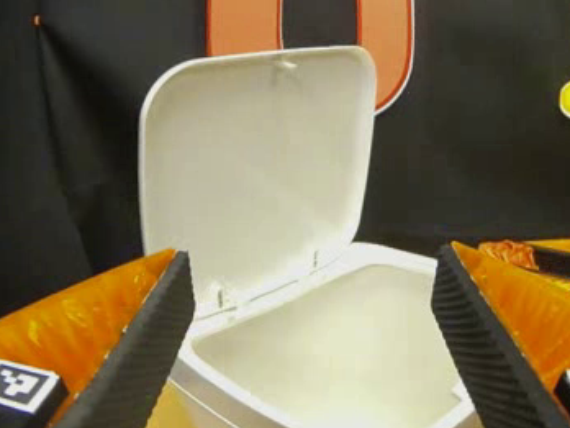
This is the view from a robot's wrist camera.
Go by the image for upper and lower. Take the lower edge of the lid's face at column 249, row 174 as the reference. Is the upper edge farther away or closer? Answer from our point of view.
closer

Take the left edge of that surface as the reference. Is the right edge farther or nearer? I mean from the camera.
farther

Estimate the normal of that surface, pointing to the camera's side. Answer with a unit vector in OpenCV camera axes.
x=0.73, y=0.37, z=-0.58

